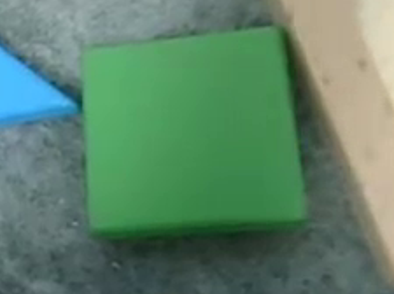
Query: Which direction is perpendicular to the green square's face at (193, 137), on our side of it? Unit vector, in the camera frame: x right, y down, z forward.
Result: x=0.04, y=-0.28, z=-0.96
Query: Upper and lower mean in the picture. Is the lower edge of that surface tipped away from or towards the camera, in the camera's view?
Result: towards the camera
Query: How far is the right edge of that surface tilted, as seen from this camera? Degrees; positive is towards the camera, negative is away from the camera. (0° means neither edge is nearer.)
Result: -2
